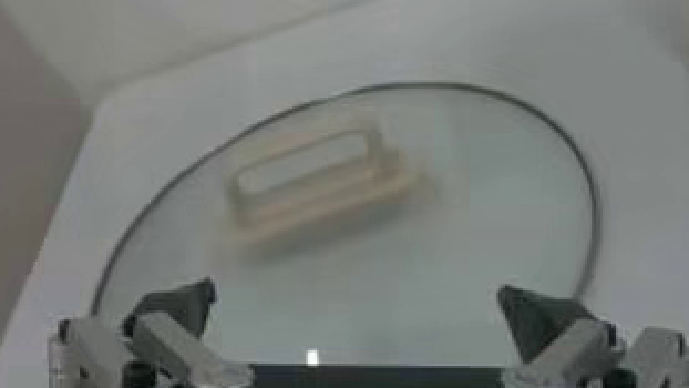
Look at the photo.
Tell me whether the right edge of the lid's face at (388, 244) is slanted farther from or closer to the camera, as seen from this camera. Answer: closer
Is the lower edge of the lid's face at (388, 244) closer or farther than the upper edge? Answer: closer
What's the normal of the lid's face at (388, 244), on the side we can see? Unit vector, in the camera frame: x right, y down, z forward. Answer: x=-0.31, y=-0.72, z=-0.62
